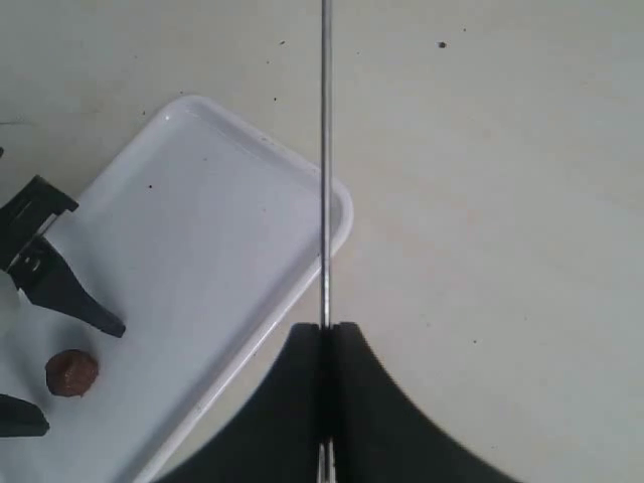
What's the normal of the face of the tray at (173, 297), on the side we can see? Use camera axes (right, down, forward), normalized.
x=-0.34, y=-0.38, z=-0.86
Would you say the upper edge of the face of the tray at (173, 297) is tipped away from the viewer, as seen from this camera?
Yes.
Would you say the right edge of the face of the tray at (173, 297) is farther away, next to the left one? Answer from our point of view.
No.
